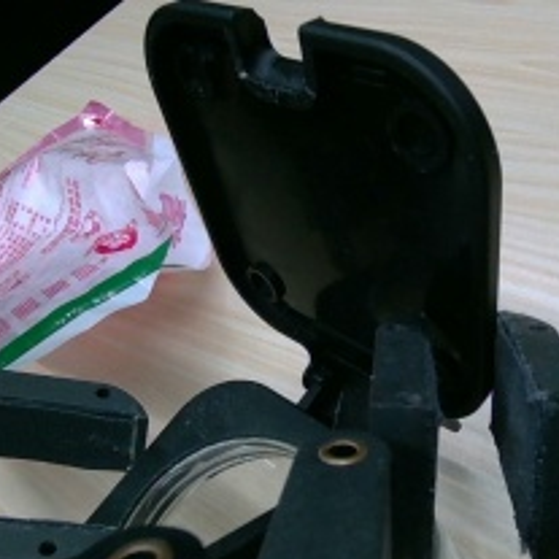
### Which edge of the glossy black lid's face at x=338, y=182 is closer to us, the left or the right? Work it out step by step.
Normal (right, down, forward): [-0.66, 0.58, -0.49]
Result: Right

